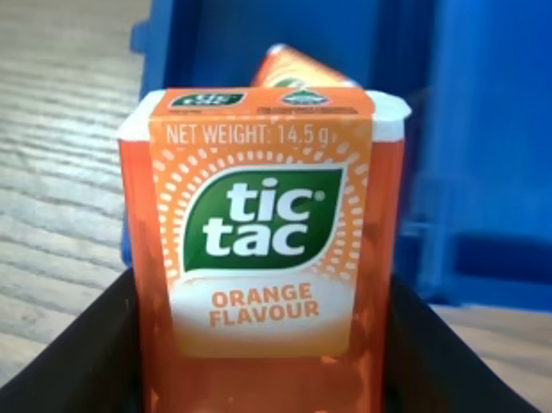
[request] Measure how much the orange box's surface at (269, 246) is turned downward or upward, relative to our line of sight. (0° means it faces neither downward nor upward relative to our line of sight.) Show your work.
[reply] Normal (right, down, forward): (0.02, 0.38, -0.92)
Result: 26 degrees downward
